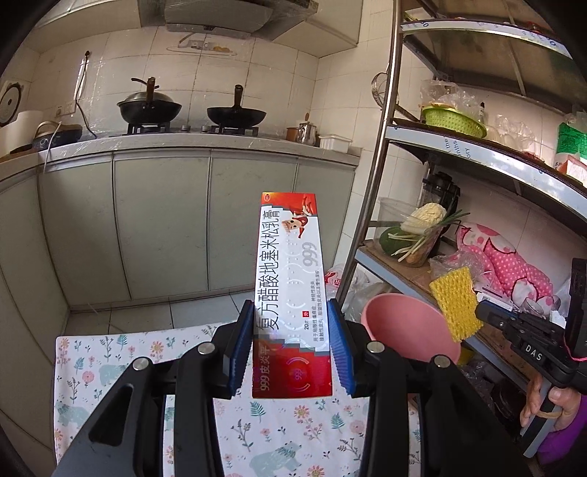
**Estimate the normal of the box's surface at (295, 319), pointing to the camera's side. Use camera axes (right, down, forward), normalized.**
x=0.06, y=-0.56, z=-0.82

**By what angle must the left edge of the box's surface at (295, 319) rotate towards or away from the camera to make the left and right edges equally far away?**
Turn it away from the camera by 4°.

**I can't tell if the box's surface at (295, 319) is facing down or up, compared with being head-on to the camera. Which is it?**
Up.

